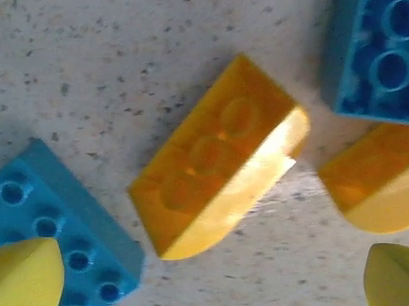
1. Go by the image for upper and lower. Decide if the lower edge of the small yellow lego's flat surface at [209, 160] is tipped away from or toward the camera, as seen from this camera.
toward the camera
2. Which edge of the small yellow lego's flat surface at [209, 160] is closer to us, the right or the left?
the right edge
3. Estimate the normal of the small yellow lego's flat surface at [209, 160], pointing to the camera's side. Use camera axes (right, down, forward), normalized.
(-0.68, -0.33, -0.66)
